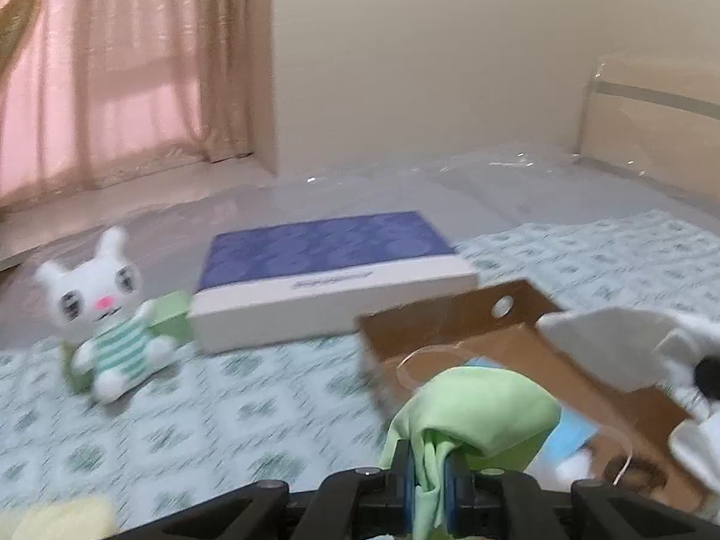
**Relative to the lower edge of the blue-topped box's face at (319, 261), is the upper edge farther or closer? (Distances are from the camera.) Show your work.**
Normal (right, down, forward): x=-0.05, y=-0.90, z=-0.43
Result: Farther

